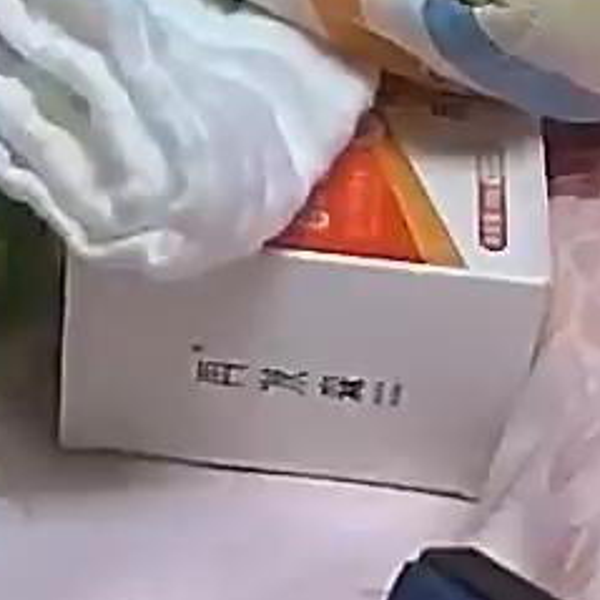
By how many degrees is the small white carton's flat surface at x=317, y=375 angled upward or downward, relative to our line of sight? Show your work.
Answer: Normal (right, down, forward): [-0.06, 0.46, -0.88]
Result: 30 degrees downward
